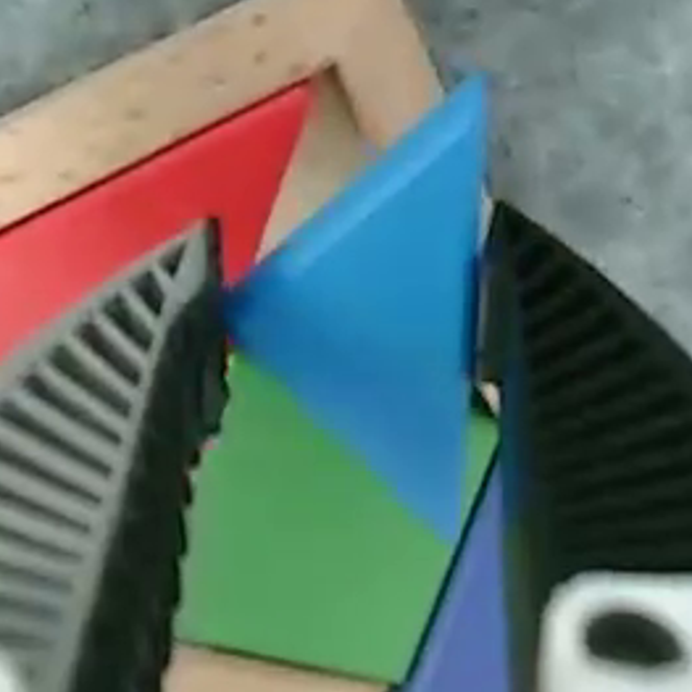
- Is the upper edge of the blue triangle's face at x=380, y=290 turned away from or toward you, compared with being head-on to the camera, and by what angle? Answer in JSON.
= {"direction": "toward", "degrees": 37}
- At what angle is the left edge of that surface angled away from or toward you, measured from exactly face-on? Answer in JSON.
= {"direction": "toward", "degrees": 6}
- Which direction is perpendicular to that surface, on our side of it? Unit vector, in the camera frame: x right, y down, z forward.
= x=0.06, y=0.63, z=-0.77
